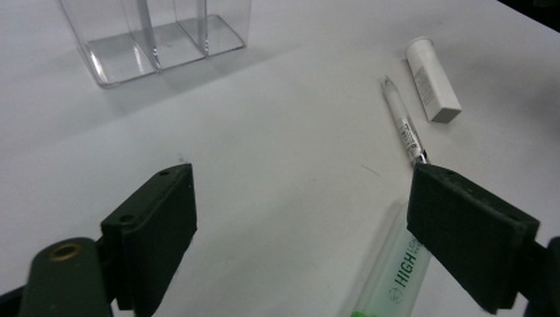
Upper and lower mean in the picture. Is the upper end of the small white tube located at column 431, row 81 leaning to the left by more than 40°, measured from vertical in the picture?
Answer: nope
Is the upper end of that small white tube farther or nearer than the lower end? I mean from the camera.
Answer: farther
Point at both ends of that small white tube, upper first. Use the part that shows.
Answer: column 414, row 40 and column 448, row 122
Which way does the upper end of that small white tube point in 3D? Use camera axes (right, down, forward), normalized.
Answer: [-0.01, -0.85, 0.52]
